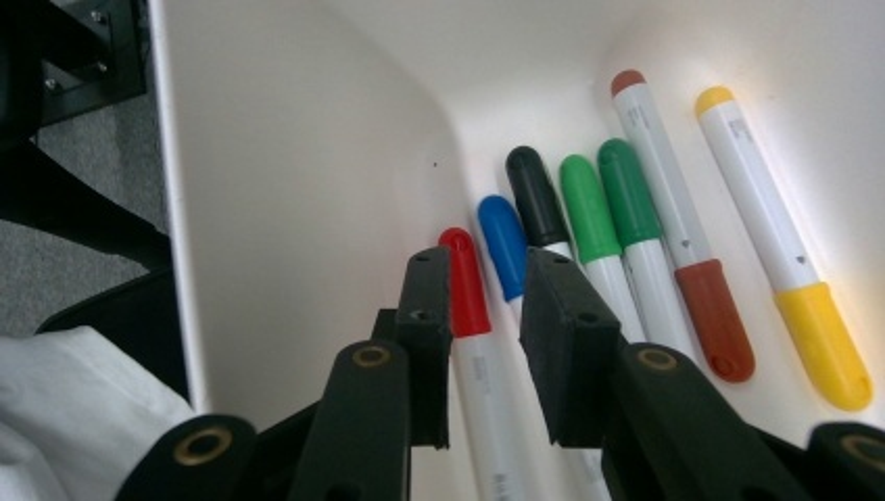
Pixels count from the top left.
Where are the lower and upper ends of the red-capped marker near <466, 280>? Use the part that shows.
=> <473, 335> and <460, 226>
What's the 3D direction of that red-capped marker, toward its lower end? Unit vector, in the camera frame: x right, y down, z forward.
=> x=0.10, y=0.94, z=-0.31
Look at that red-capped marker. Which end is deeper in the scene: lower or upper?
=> The upper end.
